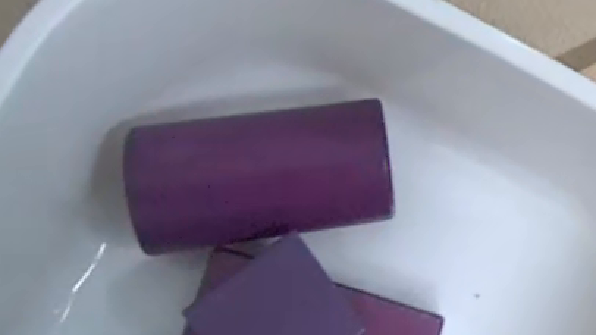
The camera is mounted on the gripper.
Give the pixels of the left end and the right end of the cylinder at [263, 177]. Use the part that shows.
[126, 197] and [389, 158]
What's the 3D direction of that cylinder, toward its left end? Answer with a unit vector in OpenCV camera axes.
[-0.99, 0.15, 0.06]
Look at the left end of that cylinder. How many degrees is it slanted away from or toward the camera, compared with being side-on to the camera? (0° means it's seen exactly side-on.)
6° away
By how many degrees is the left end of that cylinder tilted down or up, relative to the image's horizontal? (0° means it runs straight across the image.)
8° down
